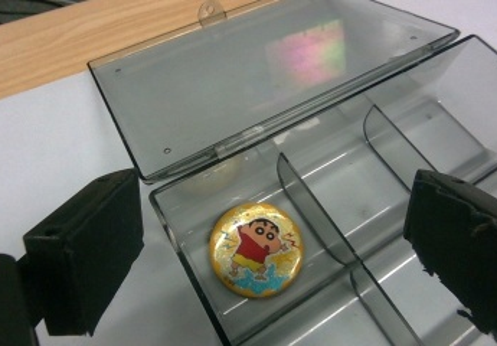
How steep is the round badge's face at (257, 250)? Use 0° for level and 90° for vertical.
2°

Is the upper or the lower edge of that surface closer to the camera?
lower

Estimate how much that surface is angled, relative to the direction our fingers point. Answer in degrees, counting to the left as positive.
2

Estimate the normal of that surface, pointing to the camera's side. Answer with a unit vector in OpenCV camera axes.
[-0.02, -0.41, -0.91]

